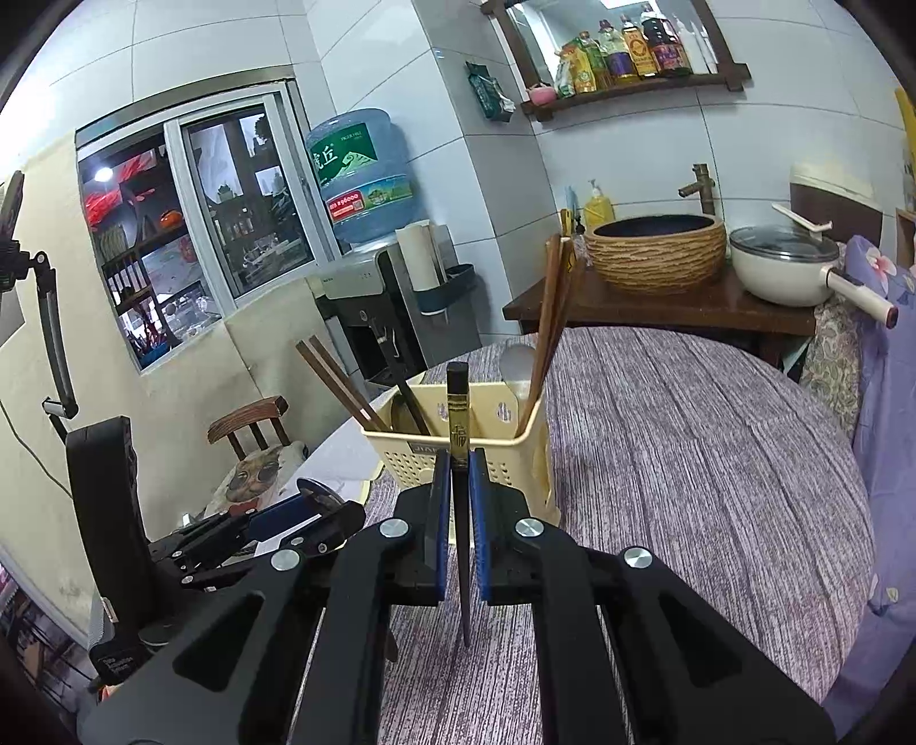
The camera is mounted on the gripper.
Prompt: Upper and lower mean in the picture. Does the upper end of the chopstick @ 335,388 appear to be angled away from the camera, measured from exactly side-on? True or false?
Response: false

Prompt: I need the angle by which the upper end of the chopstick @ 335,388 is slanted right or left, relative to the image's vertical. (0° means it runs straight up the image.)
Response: 40° left

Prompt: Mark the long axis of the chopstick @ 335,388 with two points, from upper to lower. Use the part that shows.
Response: 298,342 and 373,432

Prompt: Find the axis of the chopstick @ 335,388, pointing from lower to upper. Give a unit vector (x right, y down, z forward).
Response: x=-0.55, y=-0.76, z=-0.34

